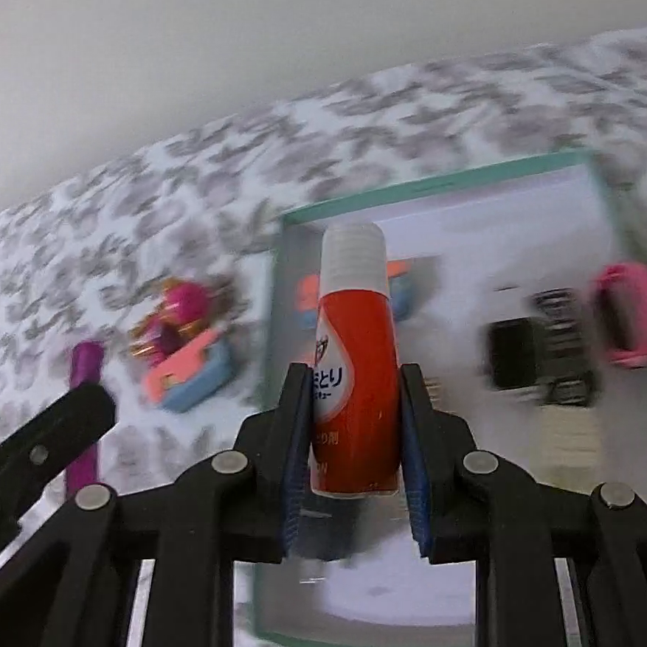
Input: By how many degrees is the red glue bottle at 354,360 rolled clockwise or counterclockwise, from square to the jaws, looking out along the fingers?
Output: CCW by 1 degree
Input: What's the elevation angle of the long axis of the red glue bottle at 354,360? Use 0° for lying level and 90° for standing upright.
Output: 7 degrees
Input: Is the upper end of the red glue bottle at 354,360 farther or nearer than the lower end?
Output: farther
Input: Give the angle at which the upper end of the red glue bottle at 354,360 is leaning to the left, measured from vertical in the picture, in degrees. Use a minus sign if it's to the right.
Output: 1
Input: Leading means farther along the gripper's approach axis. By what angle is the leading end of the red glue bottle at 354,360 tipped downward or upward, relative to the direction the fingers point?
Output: up by 48 degrees
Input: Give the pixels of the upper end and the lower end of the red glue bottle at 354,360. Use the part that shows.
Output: 352,223 and 355,497
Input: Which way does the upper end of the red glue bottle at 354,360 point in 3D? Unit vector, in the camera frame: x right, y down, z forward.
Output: [0.01, -0.94, 0.33]
